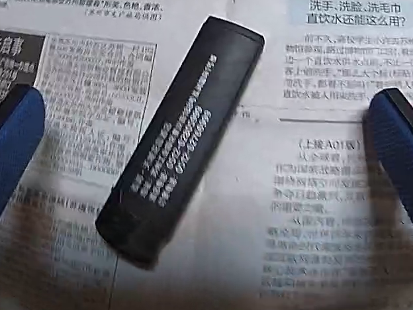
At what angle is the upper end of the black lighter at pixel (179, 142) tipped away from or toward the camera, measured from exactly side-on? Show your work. Ends: upper (239, 24); lower (115, 256)
Axis, lower to upper (right, down, forward): (0.44, -0.89, 0.06)
Result: away by 4°
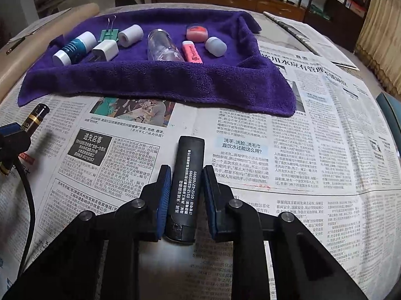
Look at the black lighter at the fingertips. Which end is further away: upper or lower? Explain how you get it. Ends: upper (191, 136); lower (178, 244)
Axis, lower to upper (right, down, forward): (0.07, -0.88, 0.47)
Result: upper
